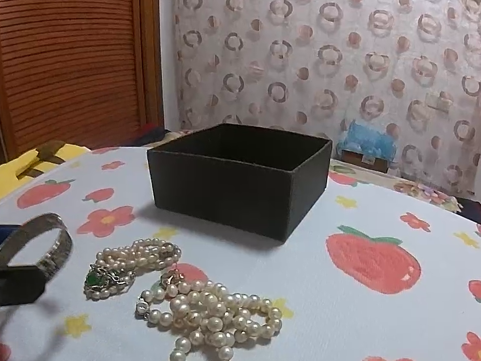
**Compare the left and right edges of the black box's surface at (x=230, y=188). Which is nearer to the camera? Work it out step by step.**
Normal (right, down, forward): x=-0.46, y=0.33, z=-0.83
Result: right

